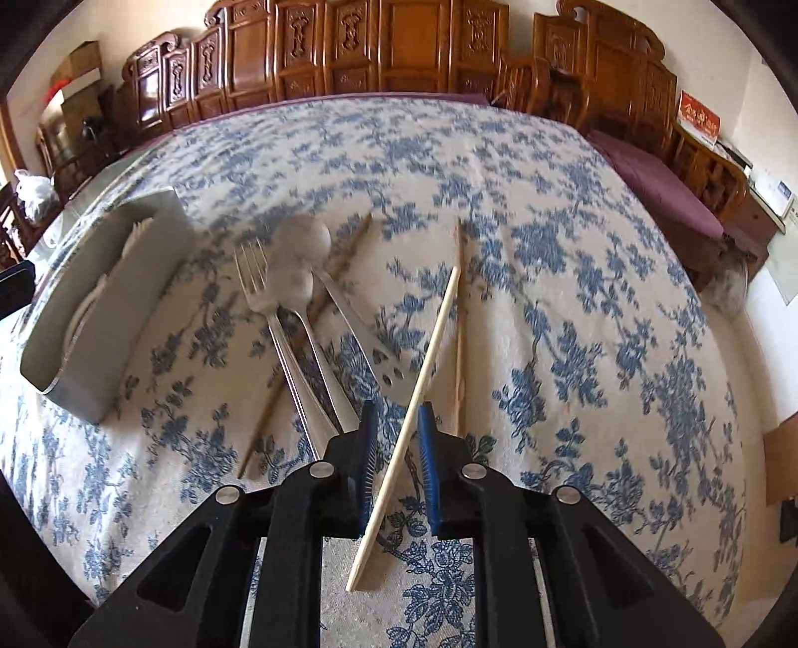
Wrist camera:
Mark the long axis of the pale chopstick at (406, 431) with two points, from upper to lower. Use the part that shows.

(457, 266) and (348, 591)

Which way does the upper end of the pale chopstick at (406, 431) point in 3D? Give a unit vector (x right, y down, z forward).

[0.31, -0.78, 0.54]

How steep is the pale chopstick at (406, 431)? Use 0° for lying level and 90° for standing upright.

0 deg

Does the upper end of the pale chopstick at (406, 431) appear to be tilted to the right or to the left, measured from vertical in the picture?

Right

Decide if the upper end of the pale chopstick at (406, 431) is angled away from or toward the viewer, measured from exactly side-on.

Away

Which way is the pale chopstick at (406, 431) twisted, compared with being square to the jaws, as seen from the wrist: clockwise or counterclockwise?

CW

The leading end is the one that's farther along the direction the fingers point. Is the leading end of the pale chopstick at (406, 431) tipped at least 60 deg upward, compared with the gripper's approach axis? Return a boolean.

False

